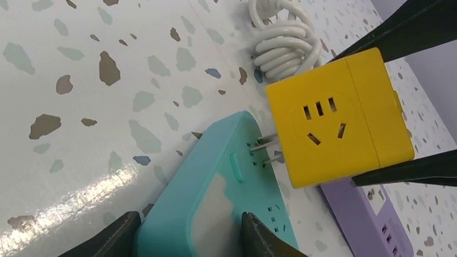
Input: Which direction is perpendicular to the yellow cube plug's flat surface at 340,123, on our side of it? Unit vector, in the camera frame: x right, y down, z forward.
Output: (-0.31, -0.17, -0.93)
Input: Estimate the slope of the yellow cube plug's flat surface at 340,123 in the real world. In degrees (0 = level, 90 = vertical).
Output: 60°
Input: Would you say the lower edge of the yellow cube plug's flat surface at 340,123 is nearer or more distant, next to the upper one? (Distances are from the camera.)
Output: nearer
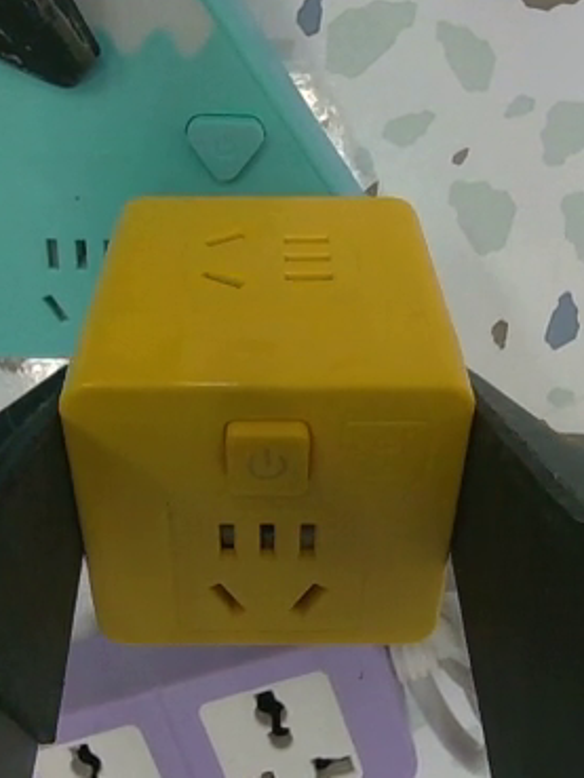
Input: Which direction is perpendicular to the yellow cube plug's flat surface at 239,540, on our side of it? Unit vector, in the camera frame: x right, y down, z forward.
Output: (0.01, 0.58, -0.81)
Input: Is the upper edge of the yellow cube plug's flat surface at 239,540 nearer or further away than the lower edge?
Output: nearer
